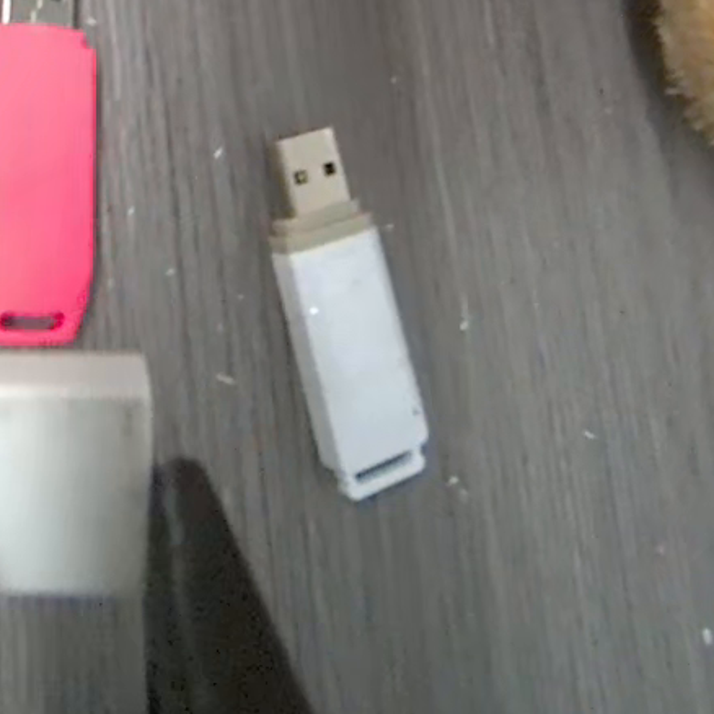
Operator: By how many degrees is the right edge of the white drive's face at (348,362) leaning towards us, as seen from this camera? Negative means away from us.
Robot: -32
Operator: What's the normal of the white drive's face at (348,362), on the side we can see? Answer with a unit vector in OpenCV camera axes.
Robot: x=0.53, y=0.10, z=-0.84
